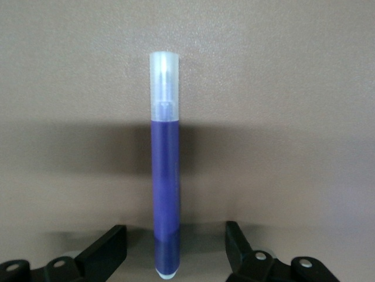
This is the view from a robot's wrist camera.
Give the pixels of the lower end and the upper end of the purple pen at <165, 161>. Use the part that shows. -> <166, 278> and <164, 51>
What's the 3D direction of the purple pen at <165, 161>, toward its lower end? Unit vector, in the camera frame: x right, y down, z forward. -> x=0.00, y=0.99, z=0.15
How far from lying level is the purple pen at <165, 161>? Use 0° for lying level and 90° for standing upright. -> 1°
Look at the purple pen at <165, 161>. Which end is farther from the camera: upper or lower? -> the lower end
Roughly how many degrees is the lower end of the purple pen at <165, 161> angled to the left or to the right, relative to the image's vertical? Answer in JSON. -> {"direction": "right", "degrees": 1}
